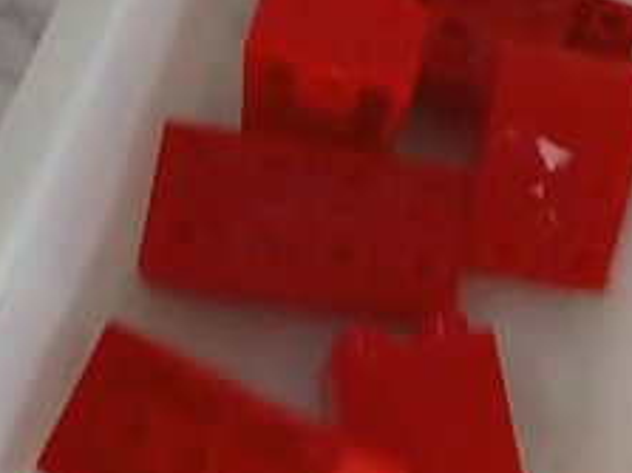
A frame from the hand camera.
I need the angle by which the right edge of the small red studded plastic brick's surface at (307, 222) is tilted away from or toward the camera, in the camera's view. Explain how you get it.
Normal (right, down, forward): [0.04, -0.26, -0.97]
Result: Away by 2 degrees.
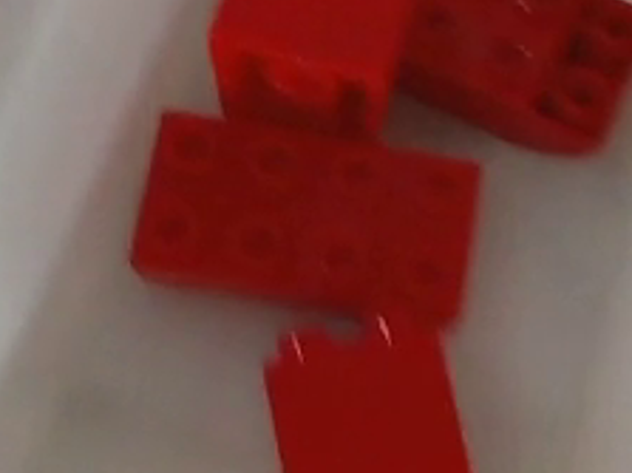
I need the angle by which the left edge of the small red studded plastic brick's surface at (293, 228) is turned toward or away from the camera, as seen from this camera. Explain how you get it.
Normal (right, down, forward): [-0.02, -0.19, -0.98]
Result: Away by 2 degrees.
